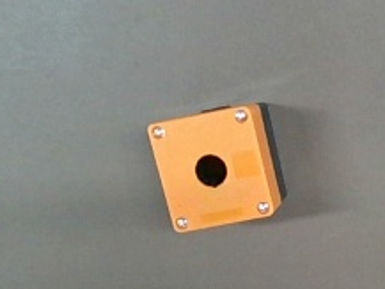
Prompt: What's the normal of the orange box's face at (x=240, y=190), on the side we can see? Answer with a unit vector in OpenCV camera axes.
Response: [-0.27, 0.12, -0.95]

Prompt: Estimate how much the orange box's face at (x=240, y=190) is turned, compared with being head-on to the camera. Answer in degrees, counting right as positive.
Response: -12

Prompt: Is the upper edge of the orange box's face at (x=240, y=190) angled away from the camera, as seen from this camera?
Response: no

